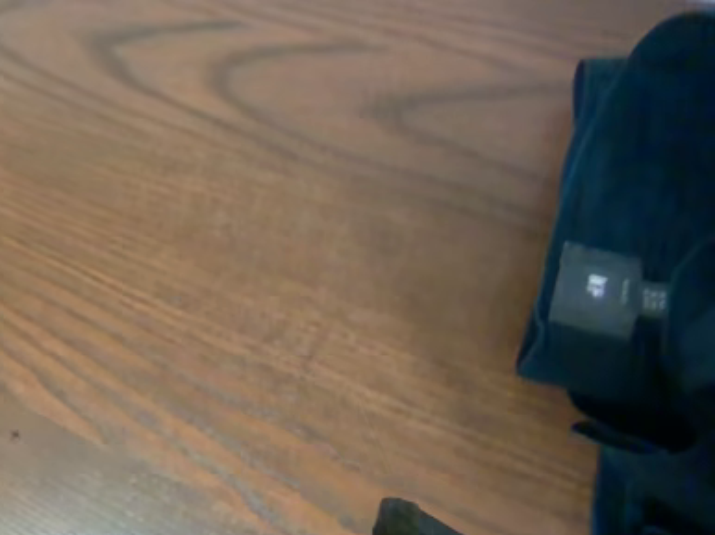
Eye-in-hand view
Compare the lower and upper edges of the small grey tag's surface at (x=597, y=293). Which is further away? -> upper
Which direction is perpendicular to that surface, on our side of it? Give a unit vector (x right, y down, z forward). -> x=0.02, y=-0.47, z=-0.88
